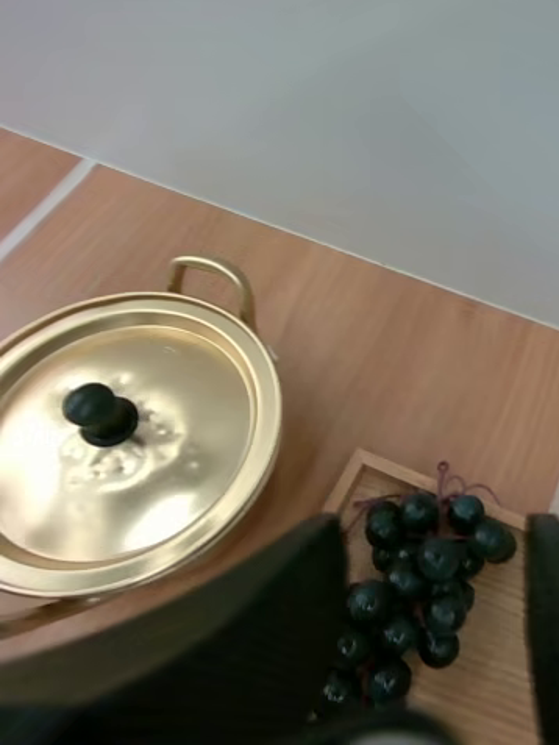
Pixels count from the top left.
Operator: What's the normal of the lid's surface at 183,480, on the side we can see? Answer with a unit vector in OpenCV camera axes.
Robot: x=-0.18, y=-0.46, z=-0.87
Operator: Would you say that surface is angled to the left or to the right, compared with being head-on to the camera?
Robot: to the left
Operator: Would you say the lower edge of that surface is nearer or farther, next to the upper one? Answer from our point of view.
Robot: nearer
